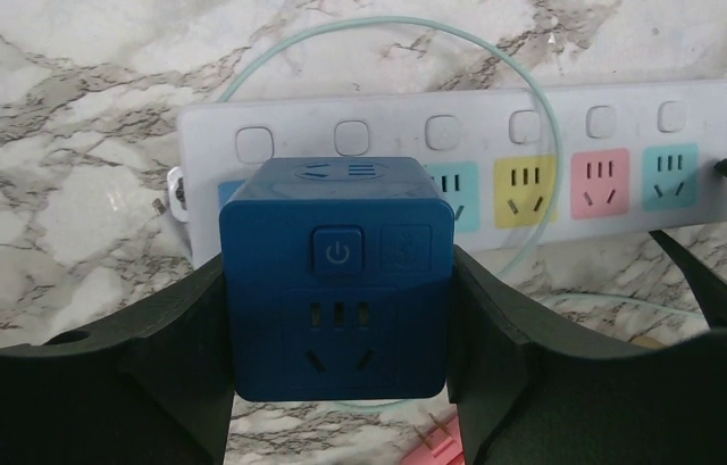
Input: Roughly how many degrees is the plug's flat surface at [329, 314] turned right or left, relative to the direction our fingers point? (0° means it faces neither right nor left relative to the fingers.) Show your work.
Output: Normal (right, down, forward): (0.03, 0.26, -0.97)
Fingers: (0.00, -0.81, 0.58)
Result: 3° right
